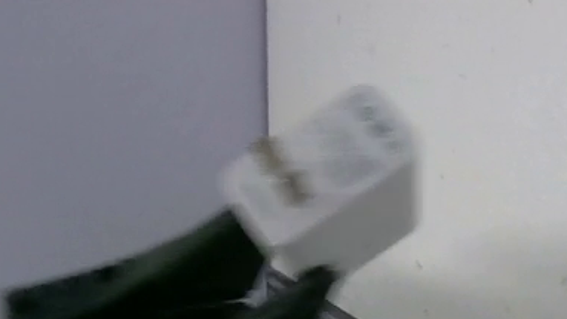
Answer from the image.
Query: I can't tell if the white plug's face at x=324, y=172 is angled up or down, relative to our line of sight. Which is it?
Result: Up.
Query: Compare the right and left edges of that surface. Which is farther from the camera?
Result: The left edge.
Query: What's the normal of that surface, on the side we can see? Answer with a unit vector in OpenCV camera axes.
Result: [-0.25, -0.49, -0.84]
